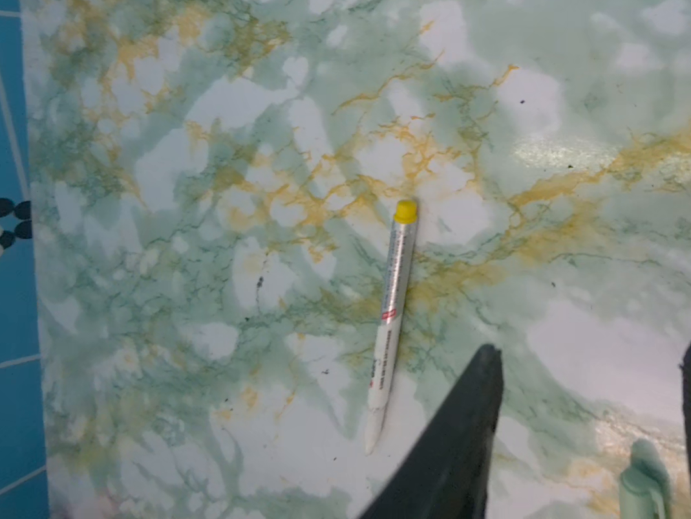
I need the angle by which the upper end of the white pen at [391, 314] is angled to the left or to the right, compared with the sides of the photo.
8° to the right
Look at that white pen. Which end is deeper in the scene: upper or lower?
The lower end
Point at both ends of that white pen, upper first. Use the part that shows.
[407, 200] and [371, 453]
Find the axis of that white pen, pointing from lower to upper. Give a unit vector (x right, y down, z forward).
(0.05, -0.87, -0.49)
